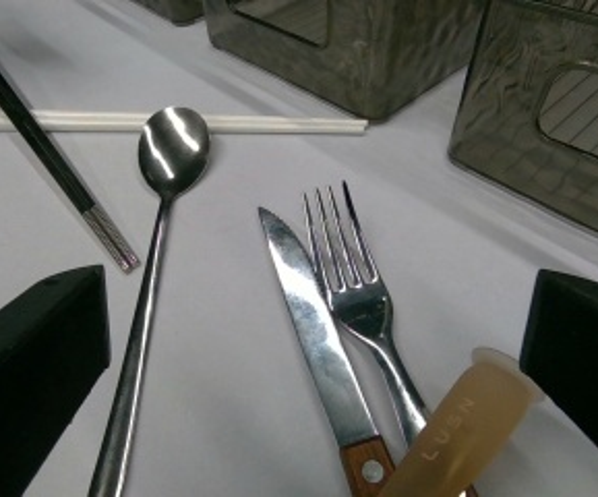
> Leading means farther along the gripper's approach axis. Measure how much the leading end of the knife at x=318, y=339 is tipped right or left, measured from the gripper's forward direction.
left by 16°
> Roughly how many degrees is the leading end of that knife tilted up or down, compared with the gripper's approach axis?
up by 29°
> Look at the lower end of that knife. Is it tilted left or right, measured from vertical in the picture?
right
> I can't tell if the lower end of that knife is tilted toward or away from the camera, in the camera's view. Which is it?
toward the camera
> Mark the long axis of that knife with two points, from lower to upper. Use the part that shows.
x=377, y=493 and x=267, y=204
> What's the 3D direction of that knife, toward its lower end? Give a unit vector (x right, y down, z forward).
[0.29, 0.71, -0.64]
